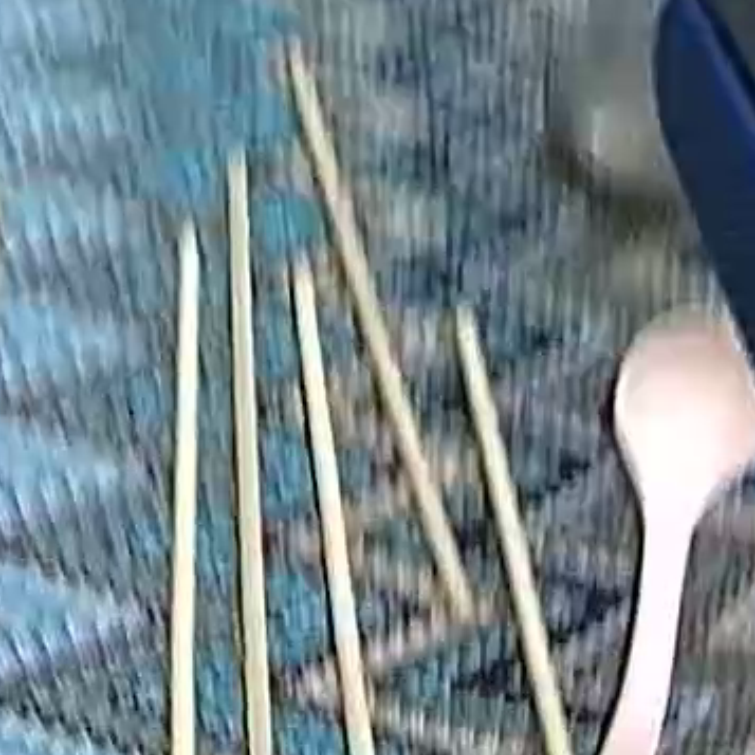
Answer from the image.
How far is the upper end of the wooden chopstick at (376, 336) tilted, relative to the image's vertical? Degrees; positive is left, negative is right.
17
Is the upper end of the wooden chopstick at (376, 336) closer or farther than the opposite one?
farther
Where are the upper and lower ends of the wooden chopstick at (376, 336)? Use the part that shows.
(291, 48) and (465, 617)
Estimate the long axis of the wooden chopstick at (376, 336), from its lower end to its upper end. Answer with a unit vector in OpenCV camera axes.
[-0.26, -0.90, 0.36]
